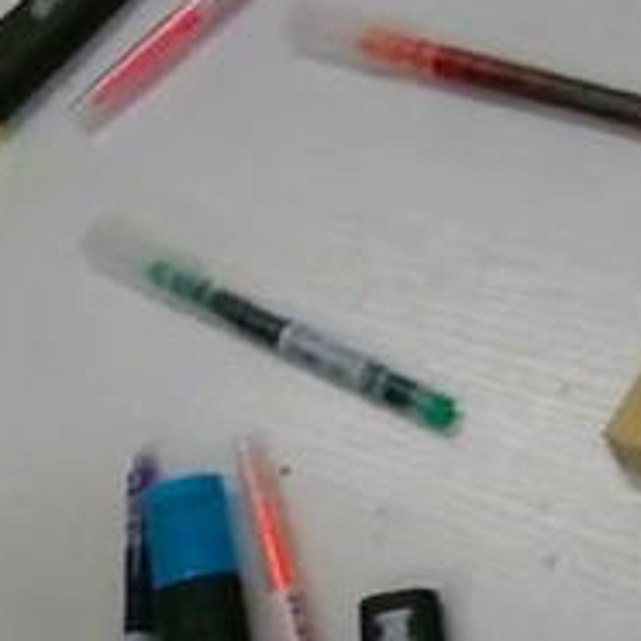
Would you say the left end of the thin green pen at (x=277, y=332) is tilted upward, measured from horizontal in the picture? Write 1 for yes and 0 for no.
1
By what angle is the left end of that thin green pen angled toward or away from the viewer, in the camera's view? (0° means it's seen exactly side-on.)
Away from the viewer by 34 degrees
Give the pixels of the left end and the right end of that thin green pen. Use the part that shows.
(x=87, y=237) and (x=457, y=423)
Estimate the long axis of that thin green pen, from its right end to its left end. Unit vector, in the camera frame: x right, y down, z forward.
[-0.77, -0.36, 0.53]
